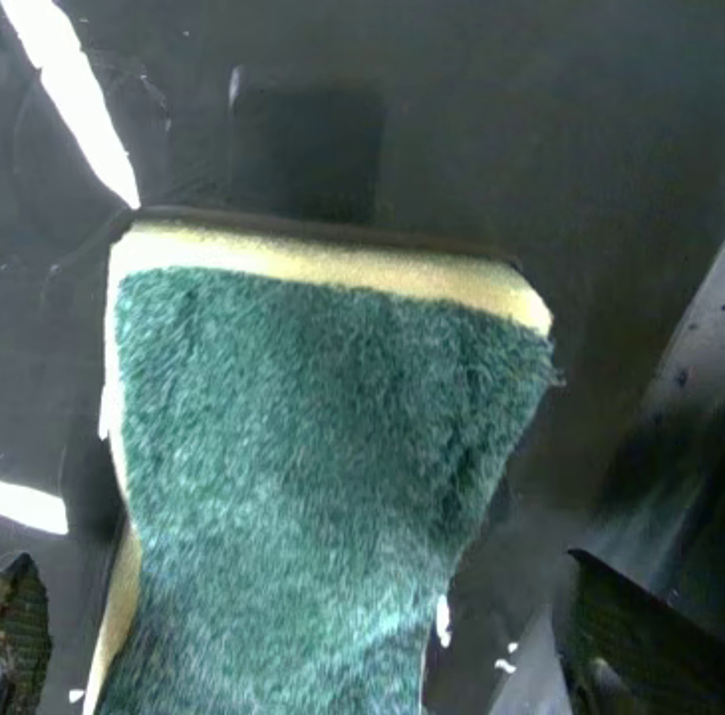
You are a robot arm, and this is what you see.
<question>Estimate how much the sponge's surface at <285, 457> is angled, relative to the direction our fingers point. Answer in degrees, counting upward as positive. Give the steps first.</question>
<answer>Normal (right, down, forward): [0.08, 0.32, -0.95]
Fingers: [-0.08, -0.44, 0.90]
Result: 7</answer>
